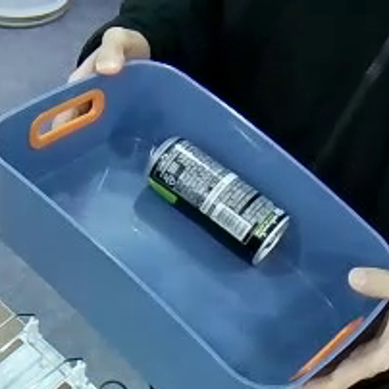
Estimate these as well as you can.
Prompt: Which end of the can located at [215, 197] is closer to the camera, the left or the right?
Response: The right end.

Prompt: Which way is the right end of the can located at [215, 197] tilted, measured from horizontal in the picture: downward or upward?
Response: Downward.

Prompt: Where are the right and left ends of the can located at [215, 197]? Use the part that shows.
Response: [276, 246] and [152, 150]

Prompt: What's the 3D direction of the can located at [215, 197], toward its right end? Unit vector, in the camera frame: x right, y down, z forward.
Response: x=0.77, y=0.60, z=-0.21

